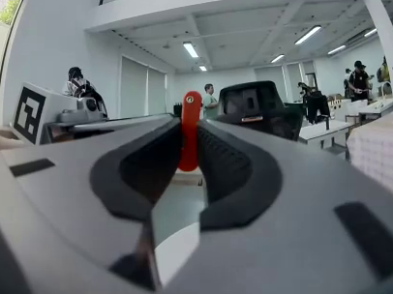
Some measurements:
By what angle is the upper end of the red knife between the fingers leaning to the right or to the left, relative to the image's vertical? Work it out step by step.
Ends: upper column 192, row 91; lower column 188, row 172
Result: 2 deg to the right

